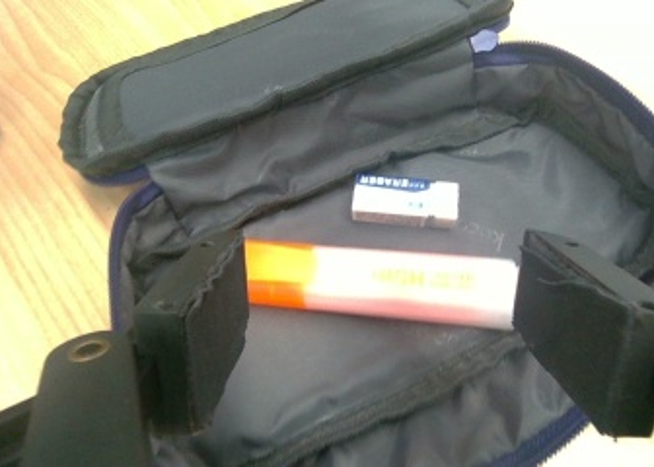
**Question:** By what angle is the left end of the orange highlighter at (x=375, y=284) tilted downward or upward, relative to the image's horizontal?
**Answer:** up by 5 degrees

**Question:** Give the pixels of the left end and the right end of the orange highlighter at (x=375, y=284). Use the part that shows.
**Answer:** (x=242, y=272) and (x=516, y=295)

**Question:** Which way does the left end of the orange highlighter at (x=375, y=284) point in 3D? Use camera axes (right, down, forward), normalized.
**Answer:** (-0.98, -0.07, 0.17)

